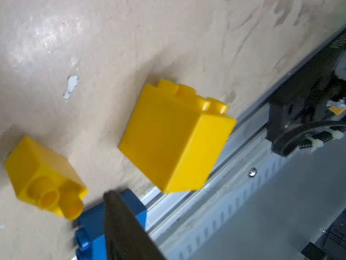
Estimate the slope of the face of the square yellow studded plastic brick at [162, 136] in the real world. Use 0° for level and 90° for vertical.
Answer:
81 degrees
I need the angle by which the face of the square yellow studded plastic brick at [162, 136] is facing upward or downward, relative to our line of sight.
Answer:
downward by 1 degree
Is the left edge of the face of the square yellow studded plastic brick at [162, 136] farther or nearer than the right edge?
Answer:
farther
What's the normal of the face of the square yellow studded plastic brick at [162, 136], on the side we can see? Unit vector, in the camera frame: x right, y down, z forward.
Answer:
[-0.39, 0.00, -0.92]
